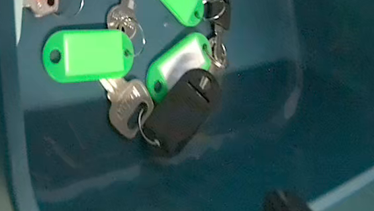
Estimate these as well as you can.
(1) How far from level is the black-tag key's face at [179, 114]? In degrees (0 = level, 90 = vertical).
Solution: 9°
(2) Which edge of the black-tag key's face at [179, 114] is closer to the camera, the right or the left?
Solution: the left edge
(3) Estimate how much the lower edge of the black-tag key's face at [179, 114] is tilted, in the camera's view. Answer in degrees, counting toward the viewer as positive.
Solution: 3
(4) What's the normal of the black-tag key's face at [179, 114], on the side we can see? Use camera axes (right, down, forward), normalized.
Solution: (0.65, -0.05, -0.76)
